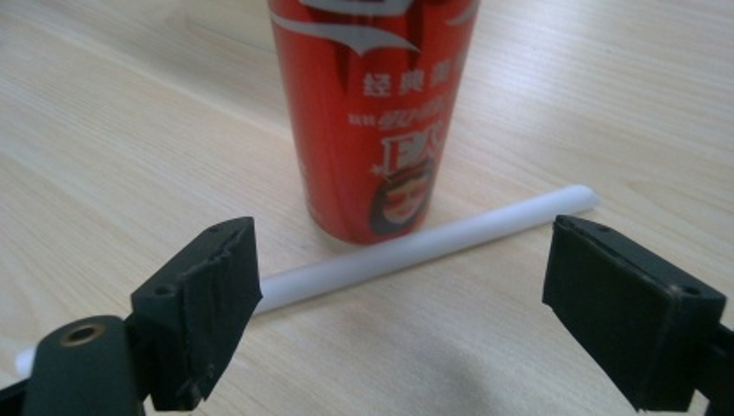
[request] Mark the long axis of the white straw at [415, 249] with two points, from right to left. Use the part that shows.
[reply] [595, 193] and [249, 300]
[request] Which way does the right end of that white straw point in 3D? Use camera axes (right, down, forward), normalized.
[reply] [0.94, -0.26, 0.21]
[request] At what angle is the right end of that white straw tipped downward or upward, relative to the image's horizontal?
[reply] 17° upward
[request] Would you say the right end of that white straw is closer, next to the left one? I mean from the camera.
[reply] No
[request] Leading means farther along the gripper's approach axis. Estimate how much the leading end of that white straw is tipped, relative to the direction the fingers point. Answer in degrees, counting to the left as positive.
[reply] -74
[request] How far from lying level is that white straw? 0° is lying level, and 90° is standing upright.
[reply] 0°
